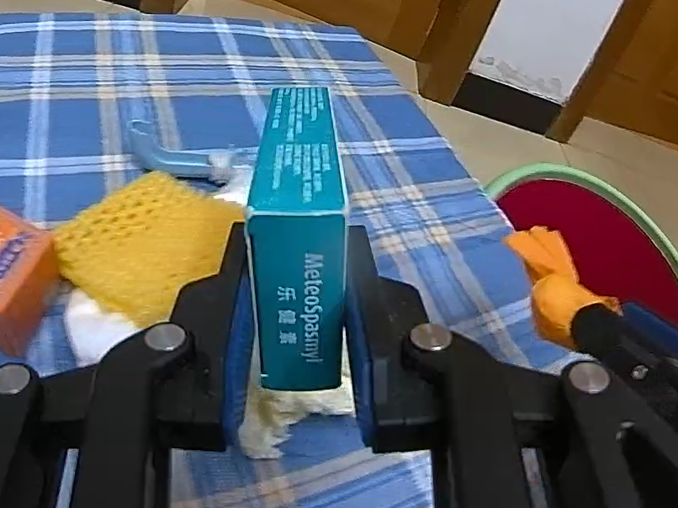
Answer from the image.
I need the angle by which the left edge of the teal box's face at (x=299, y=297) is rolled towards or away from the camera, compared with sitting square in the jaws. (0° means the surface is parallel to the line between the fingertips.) 1° away
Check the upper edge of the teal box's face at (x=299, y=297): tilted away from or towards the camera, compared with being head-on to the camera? towards
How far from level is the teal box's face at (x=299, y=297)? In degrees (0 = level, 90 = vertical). 70°
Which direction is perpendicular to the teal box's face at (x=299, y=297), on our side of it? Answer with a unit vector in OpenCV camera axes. [0.05, 0.52, -0.85]
